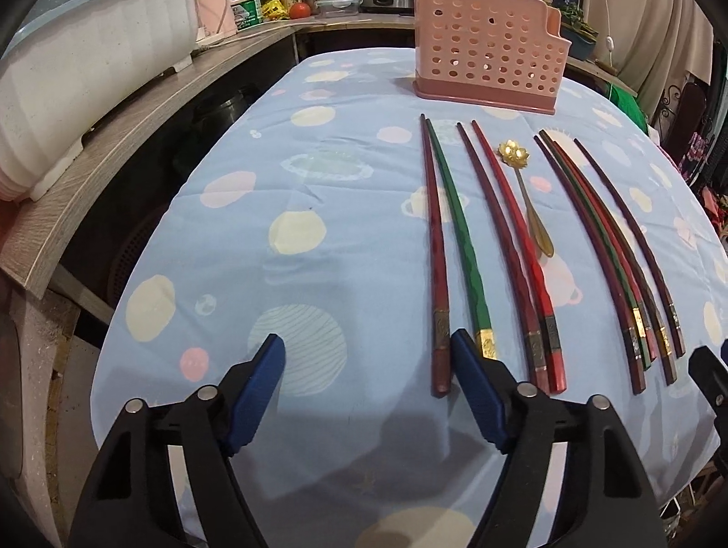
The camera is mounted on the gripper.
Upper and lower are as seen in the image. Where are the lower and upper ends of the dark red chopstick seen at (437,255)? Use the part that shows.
(440,396) and (422,114)
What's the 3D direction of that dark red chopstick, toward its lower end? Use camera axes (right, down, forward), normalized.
x=-0.10, y=0.85, z=-0.52
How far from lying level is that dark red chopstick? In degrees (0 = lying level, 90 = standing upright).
0°
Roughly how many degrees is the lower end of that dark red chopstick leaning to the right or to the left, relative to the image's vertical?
4° right
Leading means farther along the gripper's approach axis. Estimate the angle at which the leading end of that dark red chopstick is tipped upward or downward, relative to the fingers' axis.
40° up
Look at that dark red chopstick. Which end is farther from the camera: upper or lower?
upper
